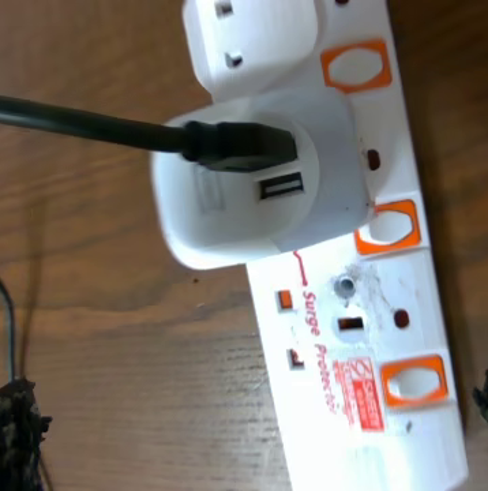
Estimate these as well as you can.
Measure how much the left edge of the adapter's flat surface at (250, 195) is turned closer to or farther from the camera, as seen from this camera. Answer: 25° farther.
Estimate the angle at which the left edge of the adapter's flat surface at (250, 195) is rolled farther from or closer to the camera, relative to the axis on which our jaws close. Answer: 25° farther.
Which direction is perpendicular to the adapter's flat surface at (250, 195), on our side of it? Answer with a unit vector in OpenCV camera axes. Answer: (-0.43, 0.12, -0.89)
